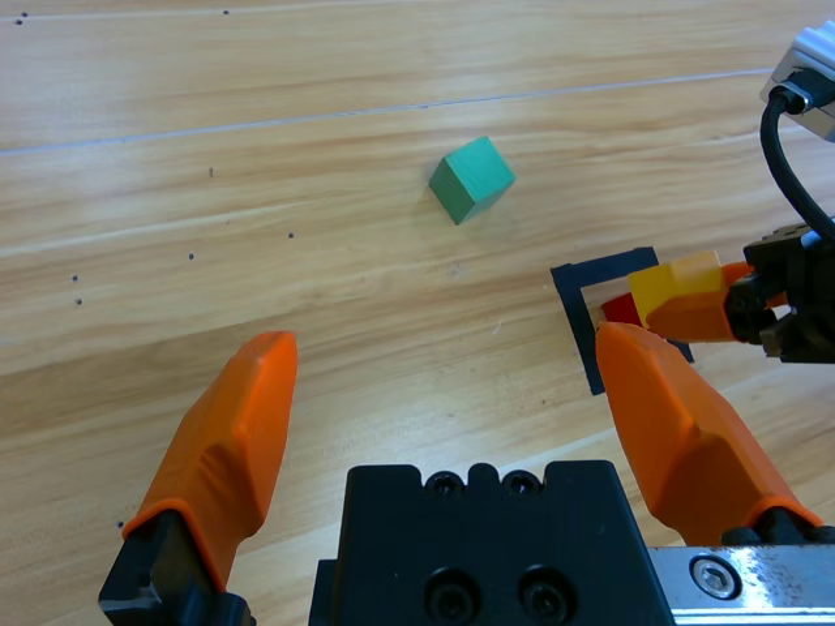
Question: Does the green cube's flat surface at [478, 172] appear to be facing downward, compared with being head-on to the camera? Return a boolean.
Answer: False

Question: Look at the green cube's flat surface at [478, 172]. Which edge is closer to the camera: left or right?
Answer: The left edge.

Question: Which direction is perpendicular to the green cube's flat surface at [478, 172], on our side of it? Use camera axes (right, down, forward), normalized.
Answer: (0.23, -0.22, -0.95)

